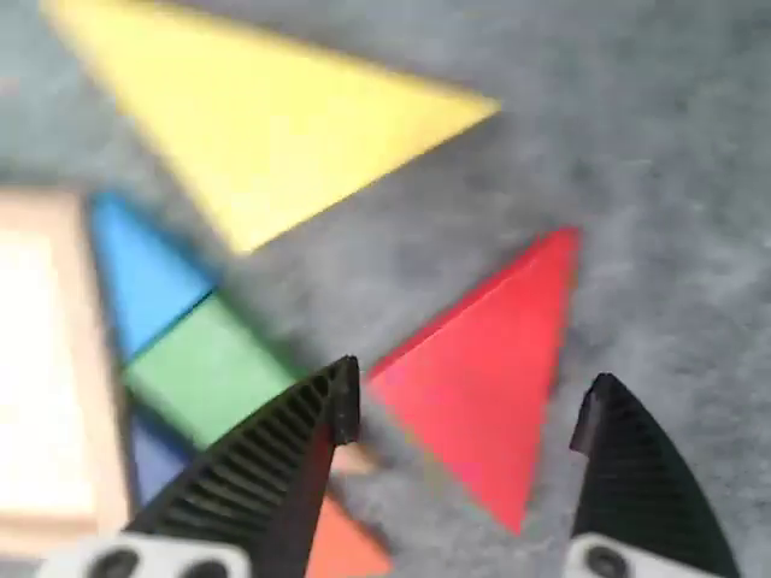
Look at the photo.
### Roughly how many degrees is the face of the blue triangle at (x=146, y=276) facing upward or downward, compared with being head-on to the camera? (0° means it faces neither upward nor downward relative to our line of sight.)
25 degrees down

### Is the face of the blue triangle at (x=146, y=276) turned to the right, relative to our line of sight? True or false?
false

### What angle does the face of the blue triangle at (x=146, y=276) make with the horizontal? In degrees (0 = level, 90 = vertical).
3 degrees

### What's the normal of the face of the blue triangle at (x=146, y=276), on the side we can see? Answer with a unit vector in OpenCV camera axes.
x=-0.09, y=0.40, z=-0.91

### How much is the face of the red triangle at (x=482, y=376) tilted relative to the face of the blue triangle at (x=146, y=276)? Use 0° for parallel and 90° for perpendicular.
3 degrees

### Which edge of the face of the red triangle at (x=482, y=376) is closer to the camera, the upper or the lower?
upper

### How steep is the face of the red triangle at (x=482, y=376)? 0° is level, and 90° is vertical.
0 degrees

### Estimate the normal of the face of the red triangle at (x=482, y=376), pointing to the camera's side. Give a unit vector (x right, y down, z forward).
x=-0.04, y=0.38, z=-0.92

